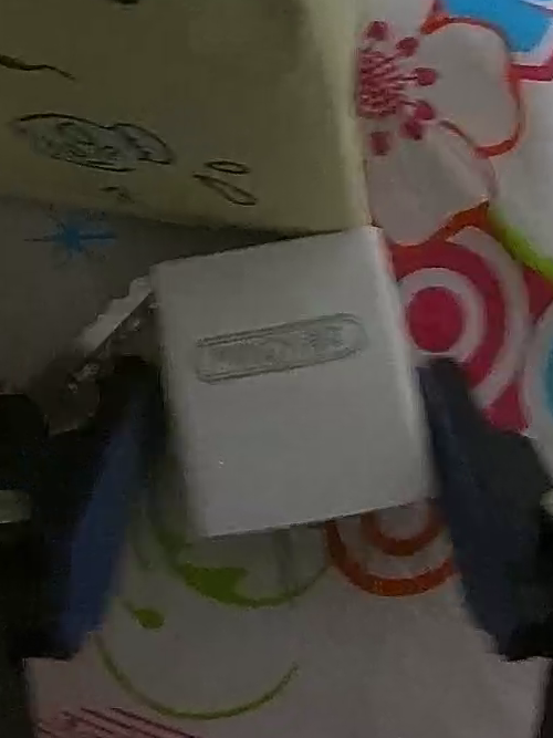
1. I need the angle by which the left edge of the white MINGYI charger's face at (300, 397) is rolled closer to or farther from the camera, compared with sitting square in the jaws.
Farther by 3°.
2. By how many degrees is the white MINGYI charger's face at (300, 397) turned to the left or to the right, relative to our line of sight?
Left by 1°.
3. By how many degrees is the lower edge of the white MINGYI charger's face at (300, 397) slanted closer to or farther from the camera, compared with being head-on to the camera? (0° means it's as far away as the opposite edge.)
Closer by 6°.
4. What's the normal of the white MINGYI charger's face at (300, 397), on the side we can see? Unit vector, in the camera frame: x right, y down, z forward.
(-0.06, -0.15, -0.99)
